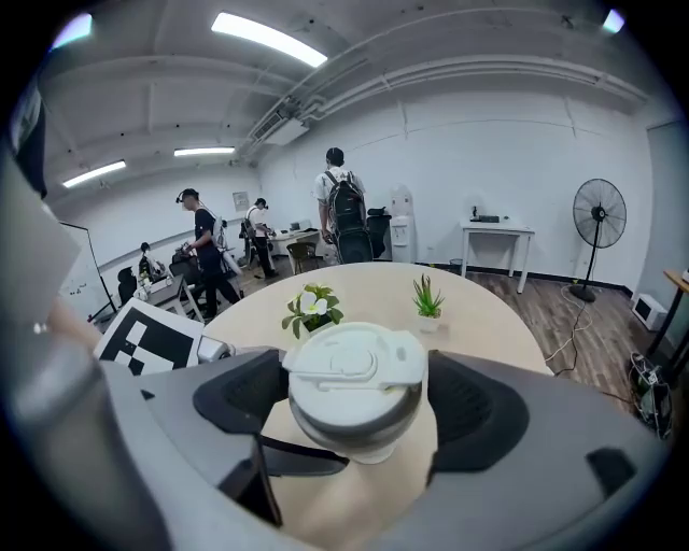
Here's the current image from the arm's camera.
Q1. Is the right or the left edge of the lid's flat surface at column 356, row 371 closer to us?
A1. Right.

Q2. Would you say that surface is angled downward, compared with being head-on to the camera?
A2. No.

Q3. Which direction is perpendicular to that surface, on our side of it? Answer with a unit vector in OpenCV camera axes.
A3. (-0.19, -0.87, -0.46)

